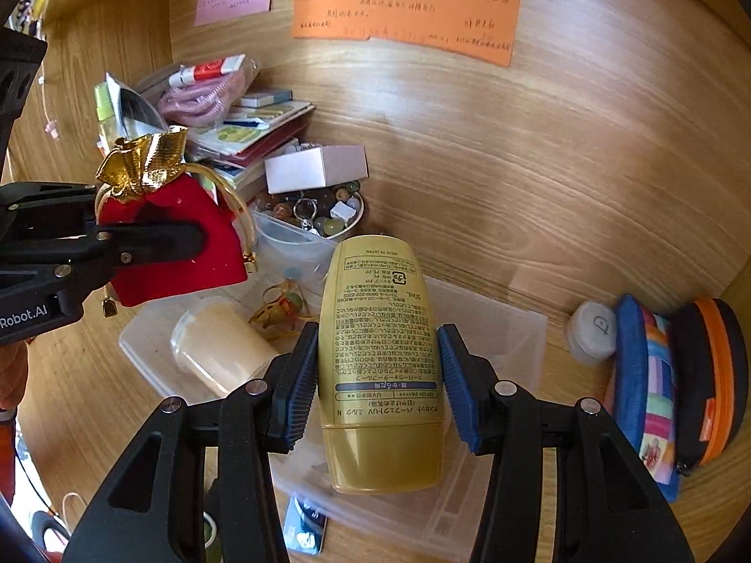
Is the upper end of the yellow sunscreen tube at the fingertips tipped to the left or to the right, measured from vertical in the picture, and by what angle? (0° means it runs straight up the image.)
4 degrees to the left
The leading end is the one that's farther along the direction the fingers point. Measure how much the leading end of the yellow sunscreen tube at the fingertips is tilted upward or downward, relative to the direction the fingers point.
41 degrees upward
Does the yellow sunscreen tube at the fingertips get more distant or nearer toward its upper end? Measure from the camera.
More distant
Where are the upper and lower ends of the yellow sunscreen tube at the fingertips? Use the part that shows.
[372, 235] and [388, 493]
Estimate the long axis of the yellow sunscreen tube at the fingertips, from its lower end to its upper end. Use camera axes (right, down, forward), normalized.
[-0.05, -0.86, 0.50]
